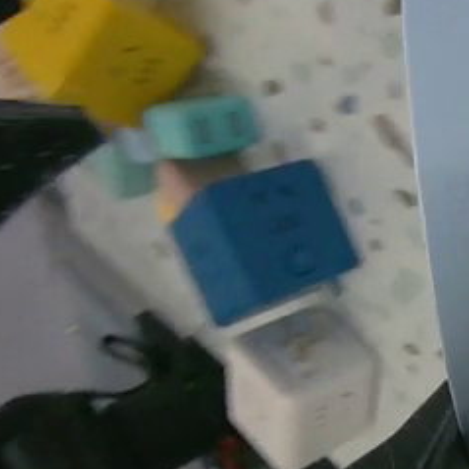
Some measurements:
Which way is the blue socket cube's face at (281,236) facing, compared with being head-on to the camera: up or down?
up
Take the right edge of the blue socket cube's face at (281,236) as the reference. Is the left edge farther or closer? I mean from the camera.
closer
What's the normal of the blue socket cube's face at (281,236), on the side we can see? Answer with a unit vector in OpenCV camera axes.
(0.30, -0.28, -0.91)
